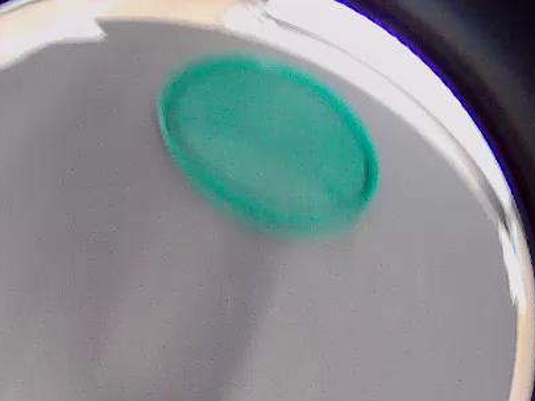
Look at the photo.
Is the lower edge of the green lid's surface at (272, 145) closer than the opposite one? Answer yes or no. yes
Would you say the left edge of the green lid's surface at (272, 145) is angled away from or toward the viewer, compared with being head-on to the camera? toward the viewer
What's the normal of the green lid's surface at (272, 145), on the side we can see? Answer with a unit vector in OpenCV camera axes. (0.26, -0.39, -0.89)
